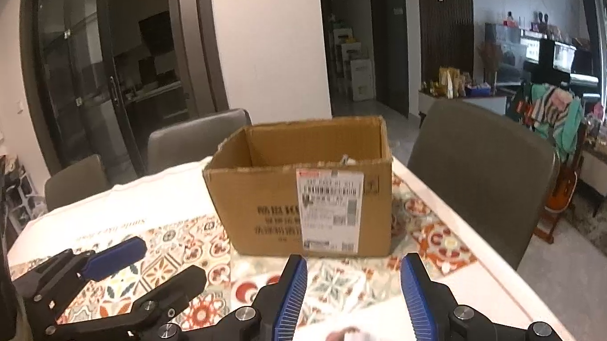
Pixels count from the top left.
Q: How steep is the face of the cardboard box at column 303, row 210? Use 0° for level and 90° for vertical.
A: 89°
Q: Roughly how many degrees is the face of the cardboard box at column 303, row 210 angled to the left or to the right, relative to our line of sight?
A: left by 14°
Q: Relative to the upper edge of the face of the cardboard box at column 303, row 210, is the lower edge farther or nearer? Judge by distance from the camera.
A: farther
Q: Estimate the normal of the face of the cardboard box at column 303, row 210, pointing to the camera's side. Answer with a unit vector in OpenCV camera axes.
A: (-0.20, 0.52, -0.83)
